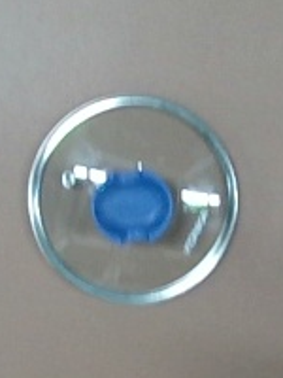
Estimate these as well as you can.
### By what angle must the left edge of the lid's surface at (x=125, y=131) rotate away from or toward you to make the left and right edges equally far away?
Turn it 2° toward me

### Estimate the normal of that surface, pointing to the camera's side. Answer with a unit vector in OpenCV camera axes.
[-0.01, 0.06, -1.00]

